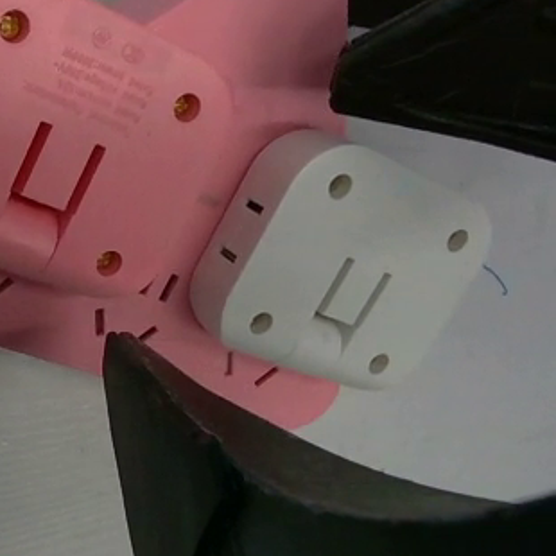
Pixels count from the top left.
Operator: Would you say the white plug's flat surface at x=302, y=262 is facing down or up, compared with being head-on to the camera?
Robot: Down
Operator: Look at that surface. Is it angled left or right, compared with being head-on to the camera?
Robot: Right
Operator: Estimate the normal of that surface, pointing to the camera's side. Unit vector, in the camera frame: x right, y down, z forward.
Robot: x=0.54, y=0.40, z=-0.74
